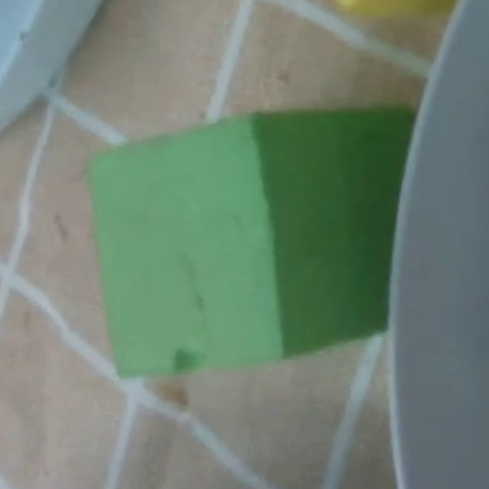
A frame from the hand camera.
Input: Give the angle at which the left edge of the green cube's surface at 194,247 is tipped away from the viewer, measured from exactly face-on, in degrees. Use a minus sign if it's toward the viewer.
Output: 49
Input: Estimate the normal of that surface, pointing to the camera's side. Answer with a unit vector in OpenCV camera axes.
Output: [-0.73, 0.03, -0.69]
